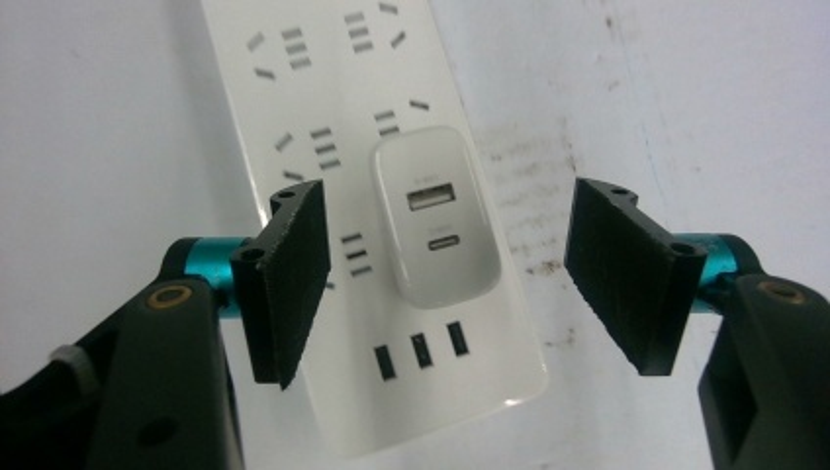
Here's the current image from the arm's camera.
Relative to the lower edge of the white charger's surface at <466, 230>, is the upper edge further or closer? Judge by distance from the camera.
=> further
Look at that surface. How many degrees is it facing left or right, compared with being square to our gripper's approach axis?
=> right by 3 degrees
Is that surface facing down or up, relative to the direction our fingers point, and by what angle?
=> up by 26 degrees
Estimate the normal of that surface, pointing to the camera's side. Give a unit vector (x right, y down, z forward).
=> (0.05, -0.14, -0.99)
